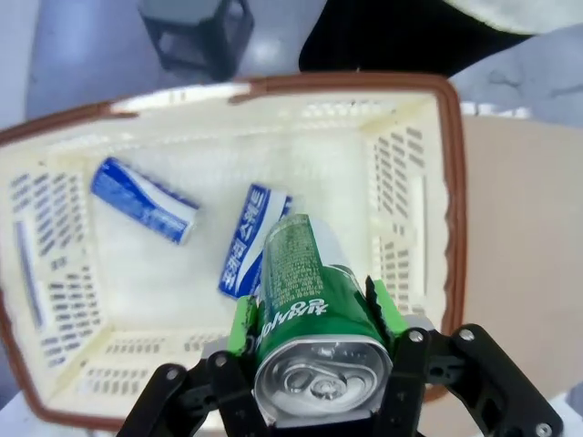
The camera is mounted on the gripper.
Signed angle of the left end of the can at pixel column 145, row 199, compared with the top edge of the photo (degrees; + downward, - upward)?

-32

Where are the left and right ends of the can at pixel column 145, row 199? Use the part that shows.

column 97, row 170 and column 193, row 228

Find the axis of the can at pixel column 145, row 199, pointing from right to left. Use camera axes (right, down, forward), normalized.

[-0.86, -0.50, -0.11]

